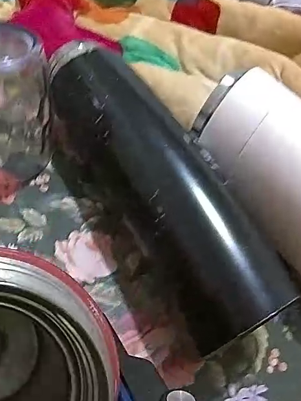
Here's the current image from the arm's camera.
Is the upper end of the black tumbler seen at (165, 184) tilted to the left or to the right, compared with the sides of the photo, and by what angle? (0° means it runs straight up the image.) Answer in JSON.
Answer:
{"direction": "left", "degrees": 35}
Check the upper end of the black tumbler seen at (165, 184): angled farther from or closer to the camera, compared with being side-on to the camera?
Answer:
farther
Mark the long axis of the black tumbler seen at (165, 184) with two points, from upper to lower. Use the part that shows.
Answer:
(57, 51) and (255, 329)
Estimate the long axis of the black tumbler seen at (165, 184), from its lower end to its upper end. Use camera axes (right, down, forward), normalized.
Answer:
(-0.51, -0.74, 0.43)
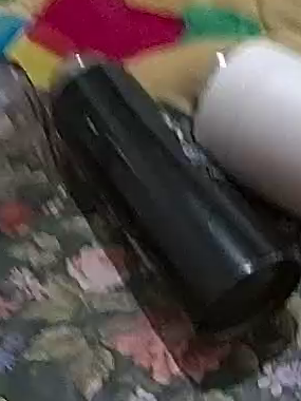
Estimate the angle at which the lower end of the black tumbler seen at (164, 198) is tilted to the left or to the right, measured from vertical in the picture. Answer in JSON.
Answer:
{"direction": "right", "degrees": 38}
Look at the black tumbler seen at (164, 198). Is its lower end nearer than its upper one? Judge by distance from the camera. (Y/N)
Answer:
Y
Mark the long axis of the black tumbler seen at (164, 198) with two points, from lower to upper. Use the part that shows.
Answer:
(261, 319) and (68, 75)
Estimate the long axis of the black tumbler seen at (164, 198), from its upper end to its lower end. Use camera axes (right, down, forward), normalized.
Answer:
(0.47, 0.62, -0.63)
